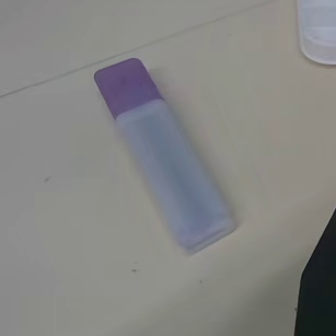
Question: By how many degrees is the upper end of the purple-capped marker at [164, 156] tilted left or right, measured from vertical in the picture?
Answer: left by 28 deg

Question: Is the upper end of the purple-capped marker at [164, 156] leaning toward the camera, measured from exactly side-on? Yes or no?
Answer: no

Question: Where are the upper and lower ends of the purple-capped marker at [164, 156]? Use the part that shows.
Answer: [115, 64] and [210, 243]

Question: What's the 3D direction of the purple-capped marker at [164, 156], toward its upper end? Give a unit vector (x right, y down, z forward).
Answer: (-0.38, -0.77, 0.52)

